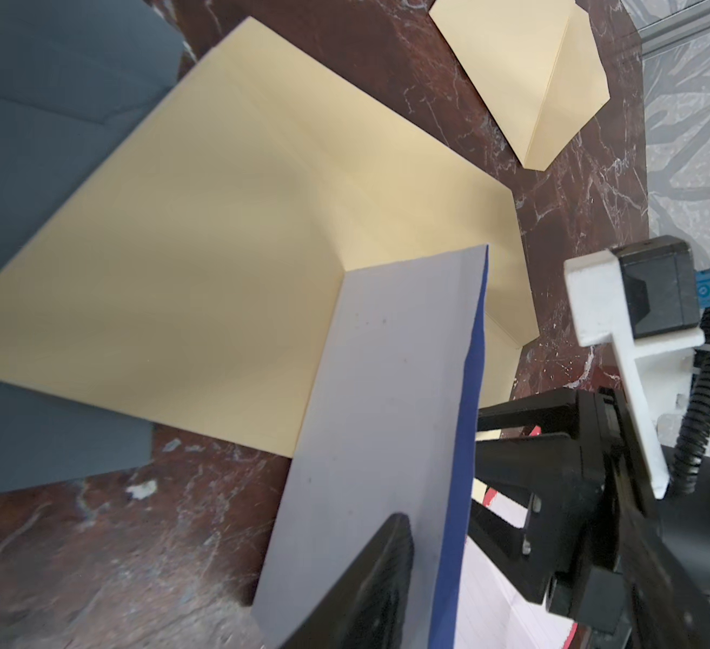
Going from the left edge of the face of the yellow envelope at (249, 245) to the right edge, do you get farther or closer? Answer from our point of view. farther
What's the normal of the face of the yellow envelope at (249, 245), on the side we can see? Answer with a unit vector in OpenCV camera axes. x=0.53, y=-0.01, z=-0.84
